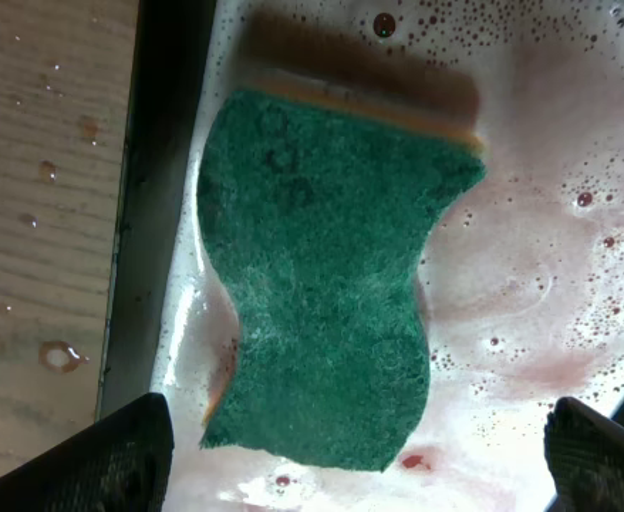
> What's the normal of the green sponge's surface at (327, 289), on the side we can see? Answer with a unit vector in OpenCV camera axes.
x=-0.12, y=0.42, z=-0.90
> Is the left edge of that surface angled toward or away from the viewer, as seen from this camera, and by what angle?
6° away from the viewer.
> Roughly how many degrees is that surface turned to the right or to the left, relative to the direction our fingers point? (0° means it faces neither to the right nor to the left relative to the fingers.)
2° to the left.
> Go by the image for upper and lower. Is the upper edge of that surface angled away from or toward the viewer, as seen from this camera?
Toward the viewer.
